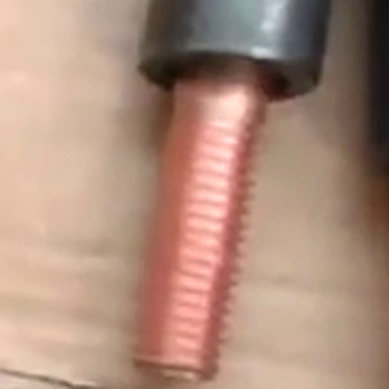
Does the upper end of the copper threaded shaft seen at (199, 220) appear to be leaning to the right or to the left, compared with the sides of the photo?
To the right
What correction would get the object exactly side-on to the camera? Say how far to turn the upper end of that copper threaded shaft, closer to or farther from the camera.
Turn it 9° closer to the camera
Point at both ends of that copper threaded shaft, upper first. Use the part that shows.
(227, 57) and (171, 378)
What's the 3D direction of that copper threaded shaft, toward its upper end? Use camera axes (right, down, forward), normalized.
(0.15, -0.97, 0.18)
